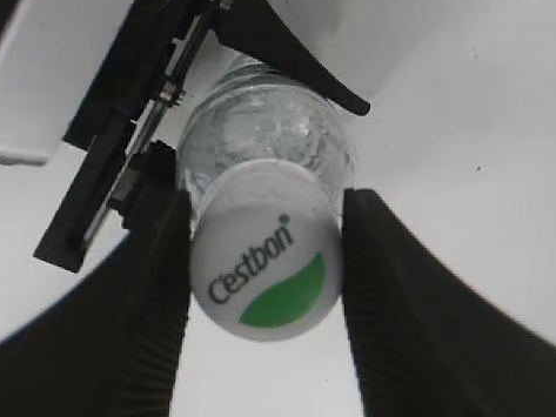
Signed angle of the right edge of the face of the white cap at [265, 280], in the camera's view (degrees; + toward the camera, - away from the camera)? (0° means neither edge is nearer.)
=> -1
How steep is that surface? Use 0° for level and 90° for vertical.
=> 3 deg.
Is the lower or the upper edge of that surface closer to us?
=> Upper.
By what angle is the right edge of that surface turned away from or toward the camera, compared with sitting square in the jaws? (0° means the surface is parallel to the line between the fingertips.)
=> 1 deg away.
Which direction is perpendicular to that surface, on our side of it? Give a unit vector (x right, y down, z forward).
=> [0.04, 0.28, -0.96]
